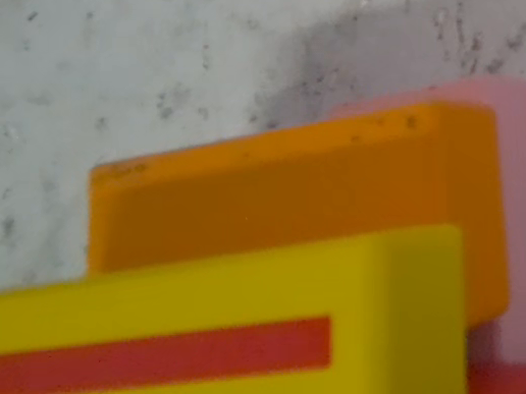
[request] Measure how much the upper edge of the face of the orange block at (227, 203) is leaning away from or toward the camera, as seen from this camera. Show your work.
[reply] Normal (right, down, forward): x=-0.75, y=0.07, z=-0.66
Result: 6 degrees toward the camera
